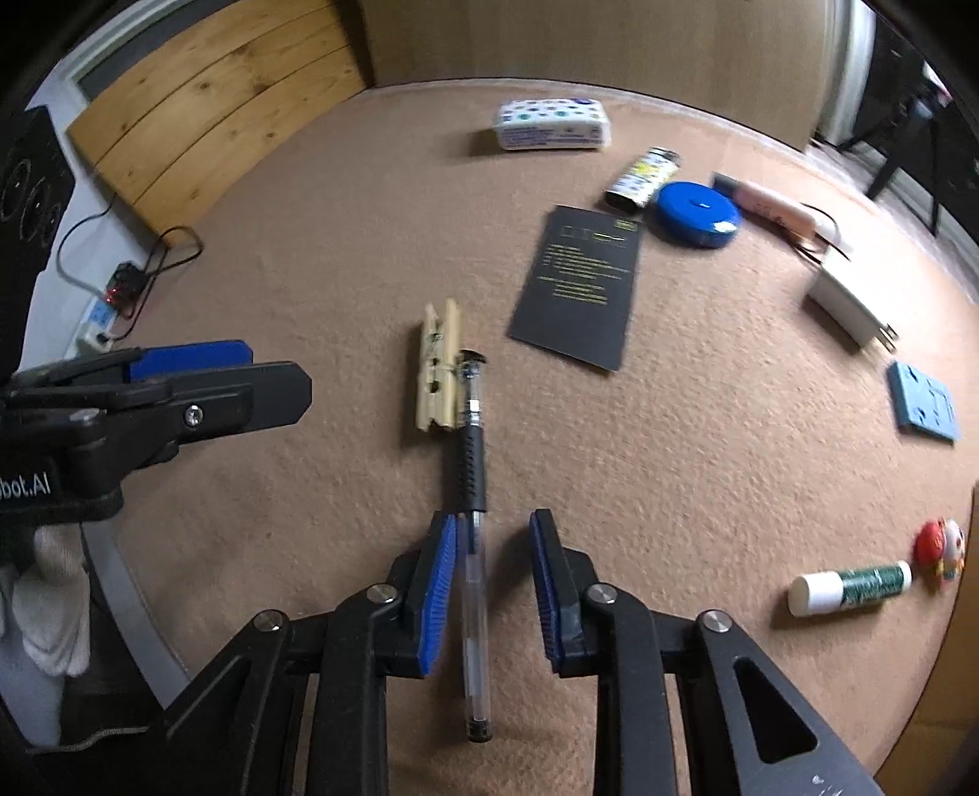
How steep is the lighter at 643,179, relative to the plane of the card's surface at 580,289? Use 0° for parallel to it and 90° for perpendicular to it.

1 deg

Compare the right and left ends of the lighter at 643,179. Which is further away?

Right

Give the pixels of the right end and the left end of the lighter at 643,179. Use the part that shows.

674,151 and 613,208

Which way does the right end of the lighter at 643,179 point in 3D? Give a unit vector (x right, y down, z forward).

(0.63, -0.74, 0.22)

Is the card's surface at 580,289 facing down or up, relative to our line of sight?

Up

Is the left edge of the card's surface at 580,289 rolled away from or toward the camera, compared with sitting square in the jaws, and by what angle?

10 deg away

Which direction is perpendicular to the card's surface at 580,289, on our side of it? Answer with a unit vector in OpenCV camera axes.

(-0.17, -0.43, -0.89)

